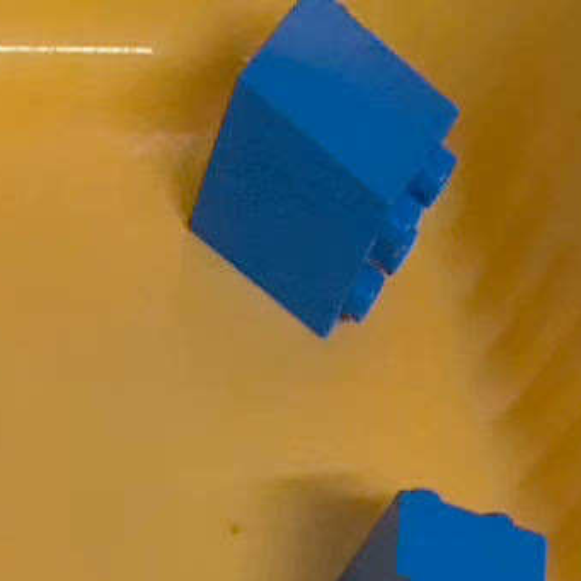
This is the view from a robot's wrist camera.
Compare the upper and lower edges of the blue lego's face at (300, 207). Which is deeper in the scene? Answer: The lower edge.
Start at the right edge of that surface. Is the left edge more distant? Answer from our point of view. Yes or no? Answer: Yes.
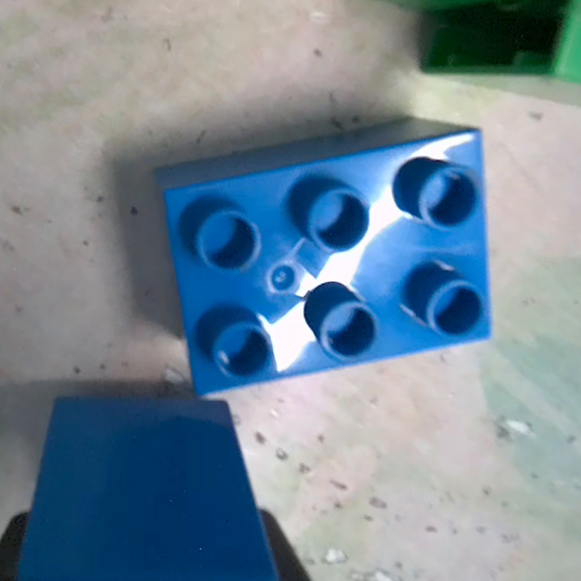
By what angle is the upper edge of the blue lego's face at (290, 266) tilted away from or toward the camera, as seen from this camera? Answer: 20° toward the camera.
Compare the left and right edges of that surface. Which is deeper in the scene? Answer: The right edge.
